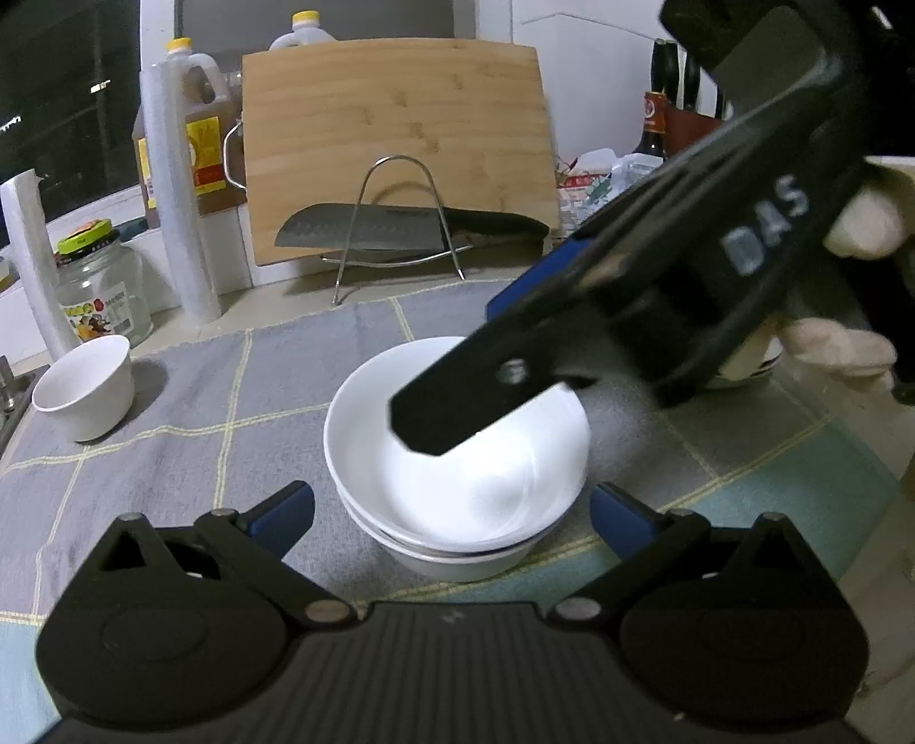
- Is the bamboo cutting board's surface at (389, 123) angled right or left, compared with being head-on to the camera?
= Right.
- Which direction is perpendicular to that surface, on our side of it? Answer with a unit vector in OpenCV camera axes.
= x=0.31, y=0.24, z=-0.92
